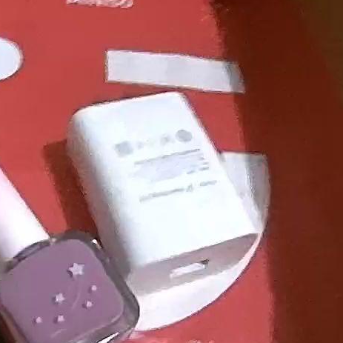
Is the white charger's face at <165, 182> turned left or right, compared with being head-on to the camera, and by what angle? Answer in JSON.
{"direction": "right", "degrees": 17}
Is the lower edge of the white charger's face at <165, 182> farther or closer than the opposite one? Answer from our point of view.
closer
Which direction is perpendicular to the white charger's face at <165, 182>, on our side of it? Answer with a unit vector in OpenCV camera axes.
(0.24, -0.61, -0.75)
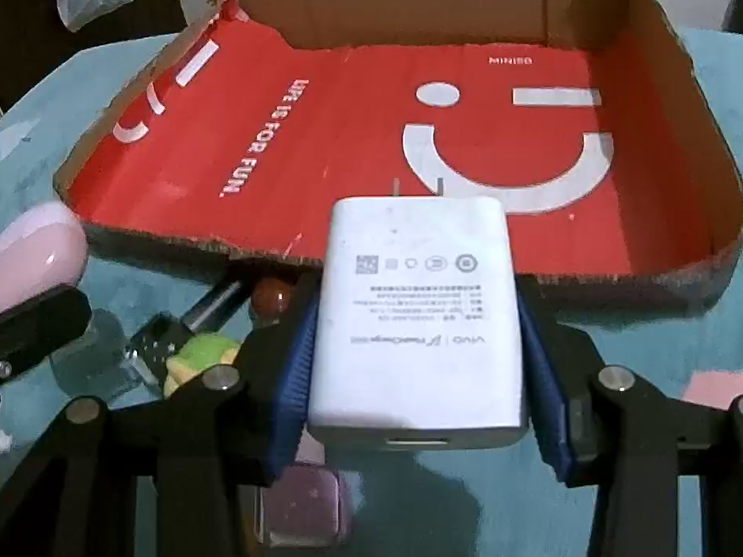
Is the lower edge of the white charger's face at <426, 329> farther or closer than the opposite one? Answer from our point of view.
closer
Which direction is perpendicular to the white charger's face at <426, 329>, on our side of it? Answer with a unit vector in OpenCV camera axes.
(-0.10, -0.50, -0.86)
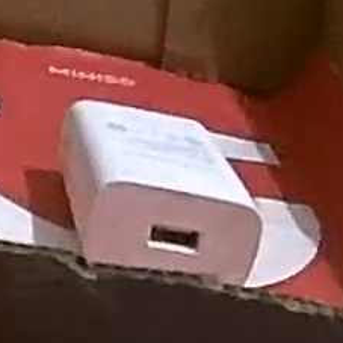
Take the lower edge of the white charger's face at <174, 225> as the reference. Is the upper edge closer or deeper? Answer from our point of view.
closer
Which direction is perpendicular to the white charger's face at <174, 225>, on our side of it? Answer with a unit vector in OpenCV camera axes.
(0.22, 0.32, -0.92)
